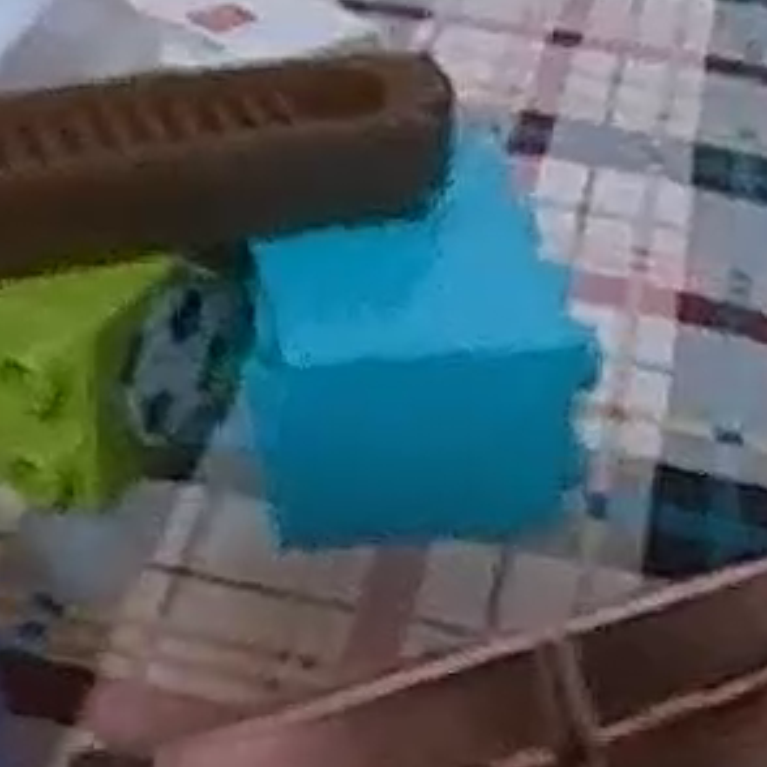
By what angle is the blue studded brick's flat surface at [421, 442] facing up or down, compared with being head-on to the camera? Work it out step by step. Normal (right, down, forward): [0.20, 0.56, -0.80]
Result: 37° down
